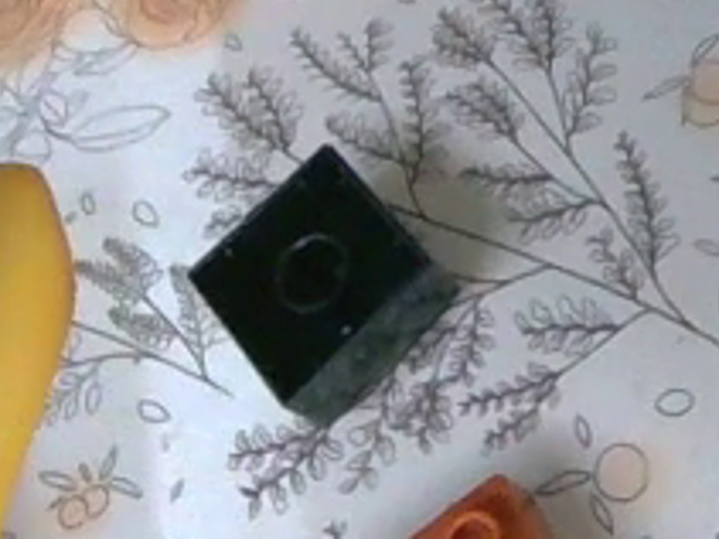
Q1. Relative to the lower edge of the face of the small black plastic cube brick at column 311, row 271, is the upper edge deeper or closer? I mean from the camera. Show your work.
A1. Normal (right, down, forward): (-0.34, -0.20, -0.92)
Result: deeper

